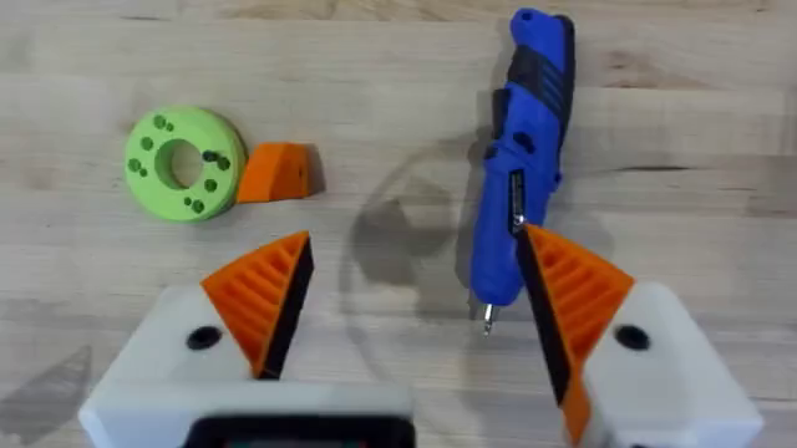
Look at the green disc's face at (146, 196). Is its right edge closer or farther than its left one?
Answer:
Closer.
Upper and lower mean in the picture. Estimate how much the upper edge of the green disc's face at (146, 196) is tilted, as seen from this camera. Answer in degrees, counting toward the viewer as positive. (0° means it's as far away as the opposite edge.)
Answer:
3
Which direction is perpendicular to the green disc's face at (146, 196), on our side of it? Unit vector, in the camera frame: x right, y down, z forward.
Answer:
(-0.08, 0.10, -0.99)
